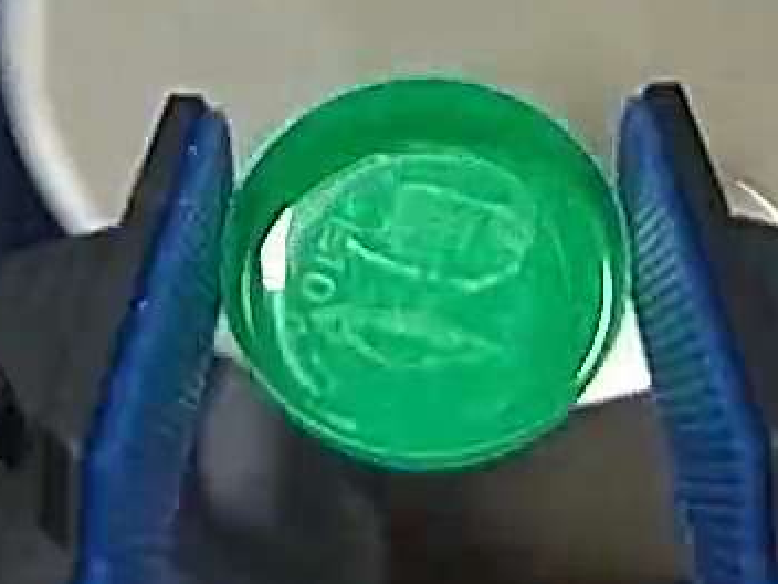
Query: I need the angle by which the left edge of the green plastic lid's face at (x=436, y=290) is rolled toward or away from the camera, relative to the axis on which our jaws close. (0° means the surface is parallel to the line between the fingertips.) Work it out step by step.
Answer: Normal (right, down, forward): x=-0.09, y=-0.26, z=-0.96
Line between the fingertips: x=1.00, y=0.01, z=-0.03
Result: away by 4 degrees
